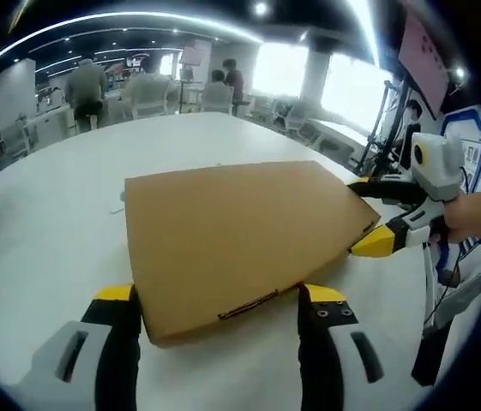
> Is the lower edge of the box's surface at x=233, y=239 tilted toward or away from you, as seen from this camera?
toward me
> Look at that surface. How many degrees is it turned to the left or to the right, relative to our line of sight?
to the right by 14°
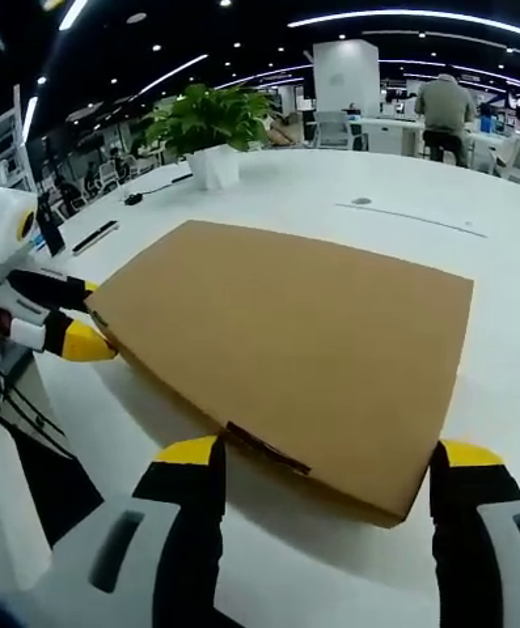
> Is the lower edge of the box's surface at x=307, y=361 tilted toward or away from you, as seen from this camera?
toward me
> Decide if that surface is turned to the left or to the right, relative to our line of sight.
to the left
